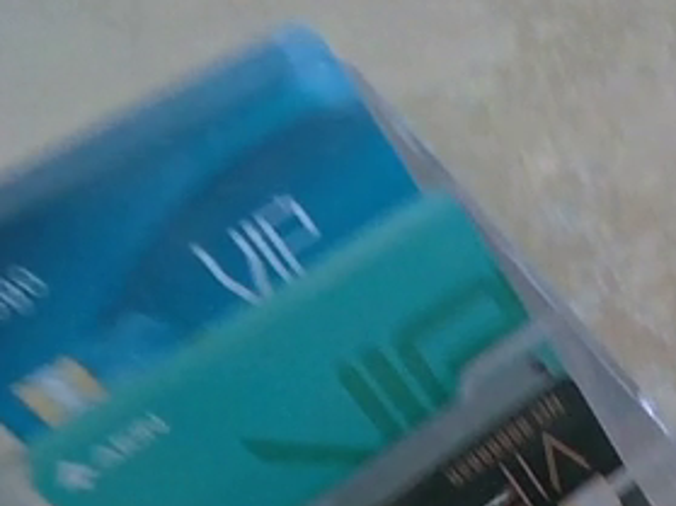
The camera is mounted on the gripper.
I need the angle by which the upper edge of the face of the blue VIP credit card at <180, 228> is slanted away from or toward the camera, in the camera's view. Away from the camera by 7 degrees.
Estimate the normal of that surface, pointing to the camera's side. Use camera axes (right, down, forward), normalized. [0.09, -0.11, -0.99]
